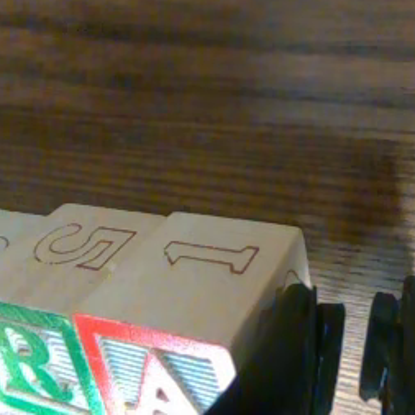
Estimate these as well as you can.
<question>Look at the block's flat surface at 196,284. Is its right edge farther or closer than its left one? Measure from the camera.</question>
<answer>closer</answer>
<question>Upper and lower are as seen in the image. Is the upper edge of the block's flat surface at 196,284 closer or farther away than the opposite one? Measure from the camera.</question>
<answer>farther away</answer>
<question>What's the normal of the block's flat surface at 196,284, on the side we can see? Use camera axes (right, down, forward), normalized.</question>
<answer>x=-0.21, y=-0.81, z=-0.55</answer>
